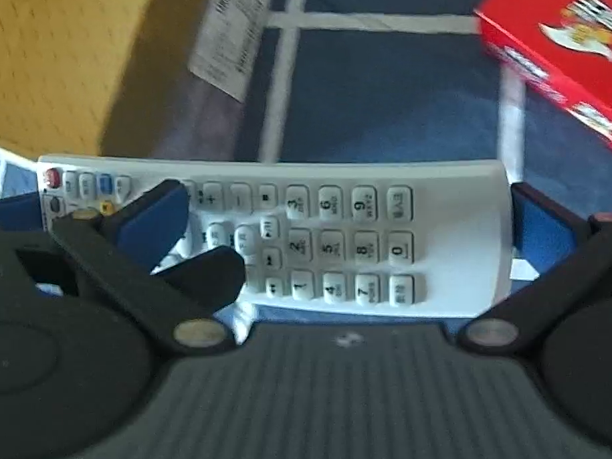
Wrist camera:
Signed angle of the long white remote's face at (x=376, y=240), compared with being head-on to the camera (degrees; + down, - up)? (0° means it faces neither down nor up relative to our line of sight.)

18

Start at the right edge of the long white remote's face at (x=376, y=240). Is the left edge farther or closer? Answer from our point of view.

farther

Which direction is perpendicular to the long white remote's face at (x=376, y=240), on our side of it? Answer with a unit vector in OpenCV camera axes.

(-0.31, 0.27, -0.91)

